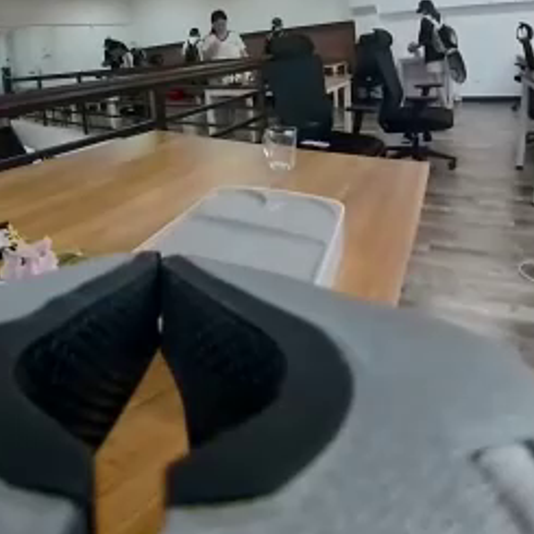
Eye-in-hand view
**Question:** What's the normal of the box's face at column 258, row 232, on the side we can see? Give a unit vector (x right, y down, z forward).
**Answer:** (0.02, -0.79, -0.62)

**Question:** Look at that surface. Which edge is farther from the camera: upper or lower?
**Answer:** upper

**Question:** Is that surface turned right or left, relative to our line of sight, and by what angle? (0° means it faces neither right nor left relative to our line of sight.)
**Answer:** 0 degrees

